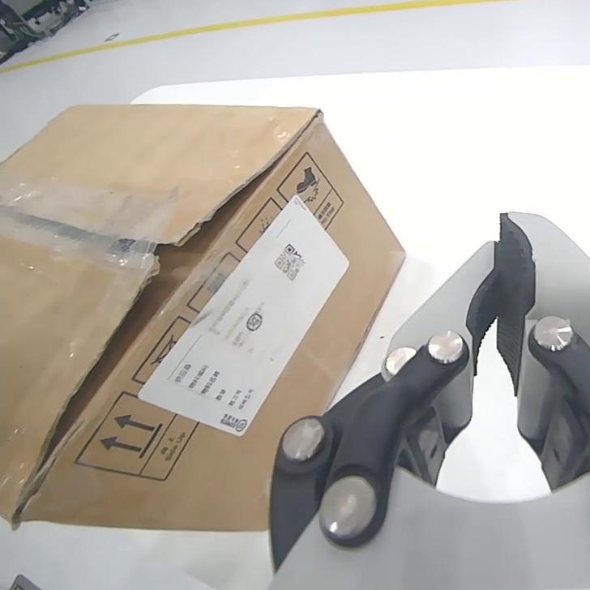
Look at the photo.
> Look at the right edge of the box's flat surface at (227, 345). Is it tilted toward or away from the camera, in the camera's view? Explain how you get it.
Normal (right, down, forward): [0.69, 0.23, -0.69]
Result: Away
